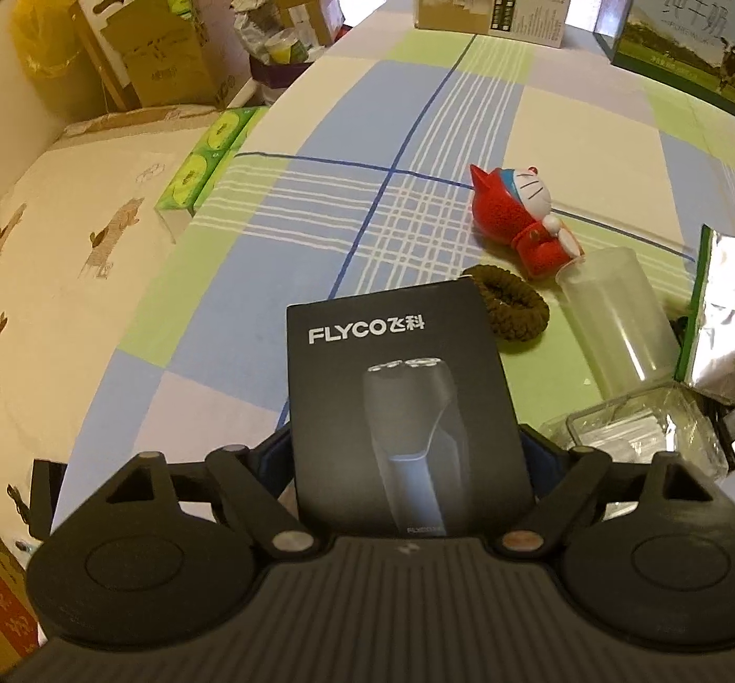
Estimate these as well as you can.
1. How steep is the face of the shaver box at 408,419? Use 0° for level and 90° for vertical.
3 deg
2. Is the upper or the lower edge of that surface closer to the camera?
lower
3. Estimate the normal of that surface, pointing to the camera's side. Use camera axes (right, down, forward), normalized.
x=-0.11, y=-0.45, z=-0.89
